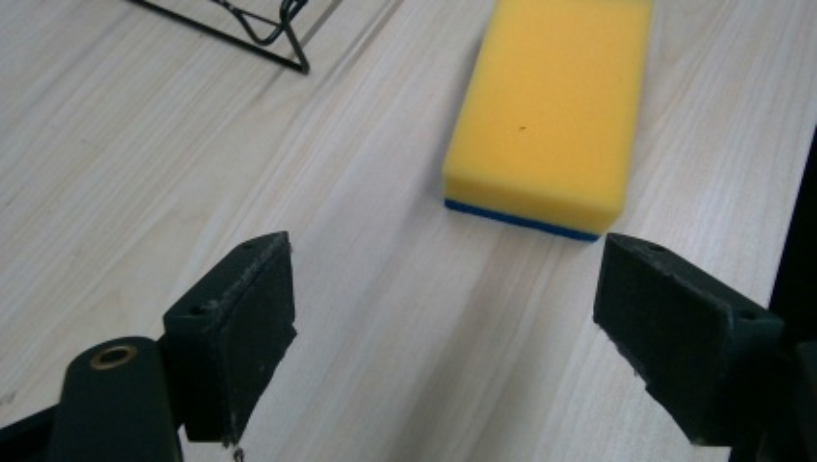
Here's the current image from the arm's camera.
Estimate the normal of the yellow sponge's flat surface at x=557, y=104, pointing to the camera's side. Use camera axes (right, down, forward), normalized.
x=-0.08, y=-0.37, z=-0.93
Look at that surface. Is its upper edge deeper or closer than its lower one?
deeper
